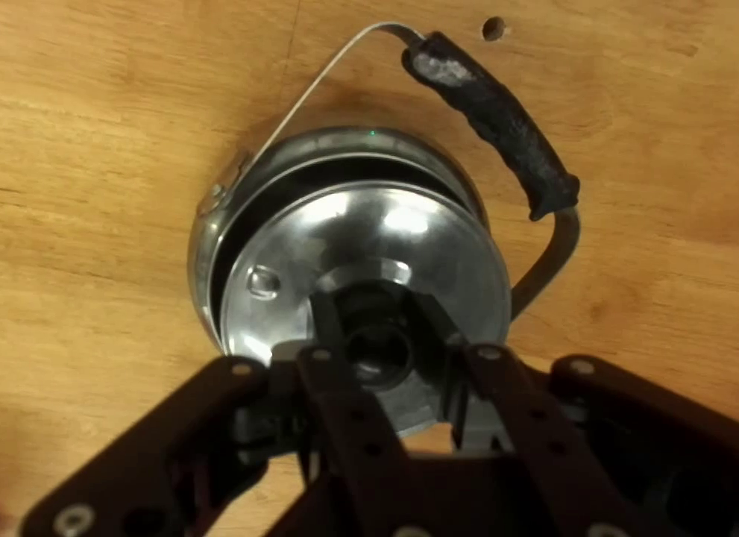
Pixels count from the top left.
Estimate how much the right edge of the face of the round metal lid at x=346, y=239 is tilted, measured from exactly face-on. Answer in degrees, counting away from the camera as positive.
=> 7
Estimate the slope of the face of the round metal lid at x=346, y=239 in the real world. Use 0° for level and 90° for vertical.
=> 4 degrees
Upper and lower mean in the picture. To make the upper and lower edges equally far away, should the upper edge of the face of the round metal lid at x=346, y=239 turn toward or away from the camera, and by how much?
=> turn it 17 degrees away from the camera
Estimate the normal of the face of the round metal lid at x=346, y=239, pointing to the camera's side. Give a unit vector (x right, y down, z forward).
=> [0.15, 0.34, -0.93]
